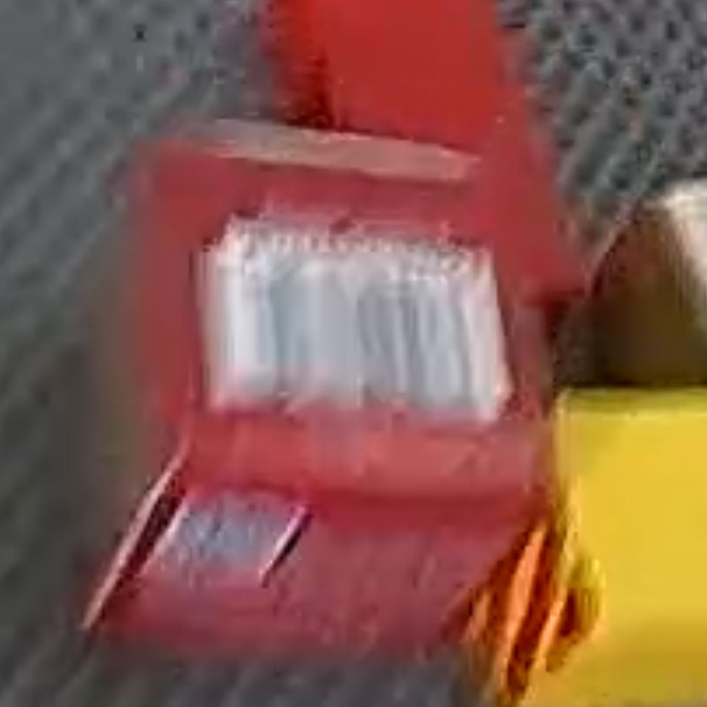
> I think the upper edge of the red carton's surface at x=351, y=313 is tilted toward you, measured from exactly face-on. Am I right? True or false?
false
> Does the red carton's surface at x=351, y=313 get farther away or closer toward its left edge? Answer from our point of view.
closer
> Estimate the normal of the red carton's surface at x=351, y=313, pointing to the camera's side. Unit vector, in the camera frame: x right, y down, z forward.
(0.32, -0.55, -0.77)
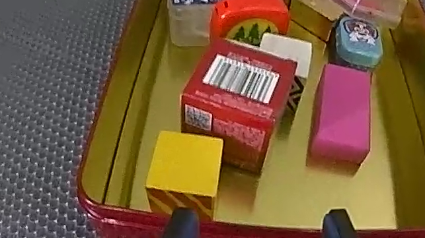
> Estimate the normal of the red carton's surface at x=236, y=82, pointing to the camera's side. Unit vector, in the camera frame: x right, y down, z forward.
(0.06, -0.56, -0.83)
